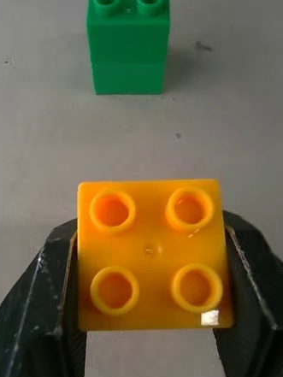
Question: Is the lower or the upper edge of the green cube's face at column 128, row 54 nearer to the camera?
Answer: Upper.

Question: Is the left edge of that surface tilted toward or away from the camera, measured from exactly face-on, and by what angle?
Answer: Away by 1 deg.

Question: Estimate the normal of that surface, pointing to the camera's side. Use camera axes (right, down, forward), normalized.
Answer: (0.00, 0.86, -0.50)

